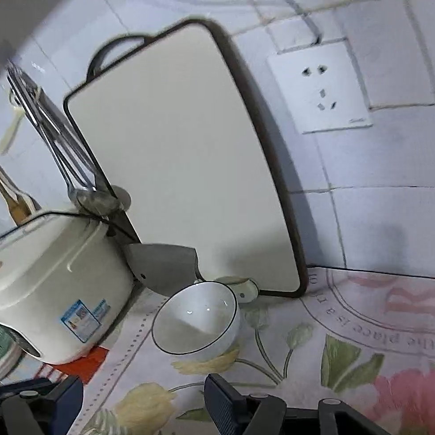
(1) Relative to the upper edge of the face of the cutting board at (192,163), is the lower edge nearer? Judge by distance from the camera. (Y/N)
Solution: N
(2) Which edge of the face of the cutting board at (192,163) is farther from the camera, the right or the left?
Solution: the left edge
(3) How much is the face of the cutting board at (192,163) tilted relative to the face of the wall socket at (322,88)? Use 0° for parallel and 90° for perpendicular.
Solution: 8°
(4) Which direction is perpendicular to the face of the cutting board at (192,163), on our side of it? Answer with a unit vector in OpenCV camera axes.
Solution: (-0.45, 0.47, -0.76)
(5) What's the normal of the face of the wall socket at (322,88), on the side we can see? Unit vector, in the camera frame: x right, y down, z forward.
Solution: (-0.39, 0.58, -0.71)
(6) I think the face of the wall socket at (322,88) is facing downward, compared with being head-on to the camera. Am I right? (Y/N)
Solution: Y
